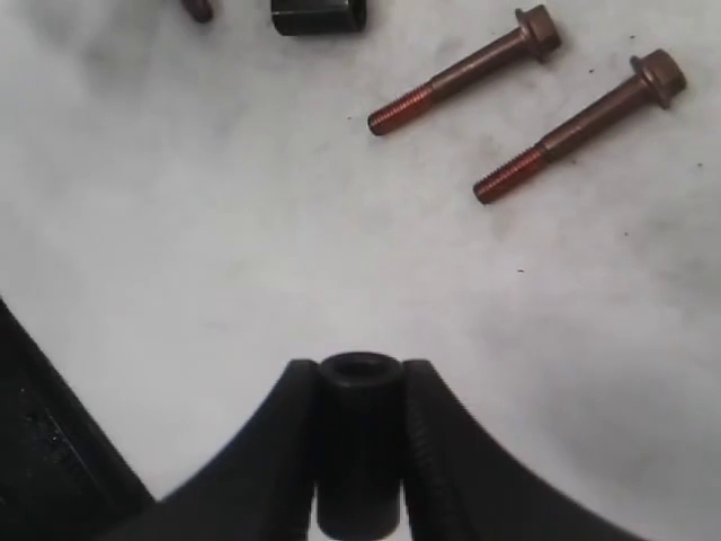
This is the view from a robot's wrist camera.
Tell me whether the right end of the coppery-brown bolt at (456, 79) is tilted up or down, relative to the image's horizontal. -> Up
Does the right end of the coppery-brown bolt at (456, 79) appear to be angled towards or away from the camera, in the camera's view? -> Towards the camera
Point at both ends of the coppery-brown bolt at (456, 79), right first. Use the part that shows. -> (553, 23) and (370, 129)
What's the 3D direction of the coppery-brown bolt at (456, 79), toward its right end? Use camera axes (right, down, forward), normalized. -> (0.81, -0.36, -0.46)
